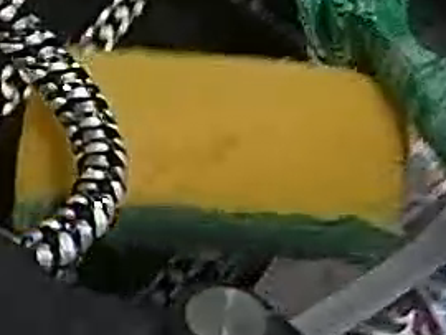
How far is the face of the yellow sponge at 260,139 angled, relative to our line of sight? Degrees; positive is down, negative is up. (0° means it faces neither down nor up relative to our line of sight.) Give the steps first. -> Normal (right, down, forward): x=0.11, y=-0.20, z=-0.97
Result: -13
